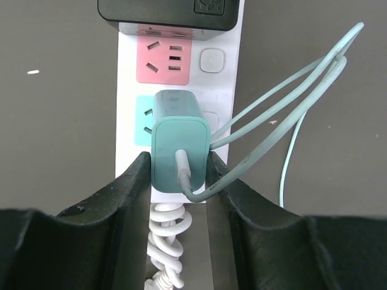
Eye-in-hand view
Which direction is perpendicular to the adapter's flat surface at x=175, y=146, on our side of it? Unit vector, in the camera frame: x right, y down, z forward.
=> x=0.07, y=0.37, z=-0.93
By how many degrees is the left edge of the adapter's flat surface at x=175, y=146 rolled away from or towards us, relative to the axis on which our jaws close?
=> towards us by 2 deg
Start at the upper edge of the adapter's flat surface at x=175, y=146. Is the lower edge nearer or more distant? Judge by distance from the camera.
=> more distant
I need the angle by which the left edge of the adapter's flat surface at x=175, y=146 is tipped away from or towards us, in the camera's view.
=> towards us by 1 deg
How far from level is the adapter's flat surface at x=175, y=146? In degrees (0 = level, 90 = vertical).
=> 6 deg
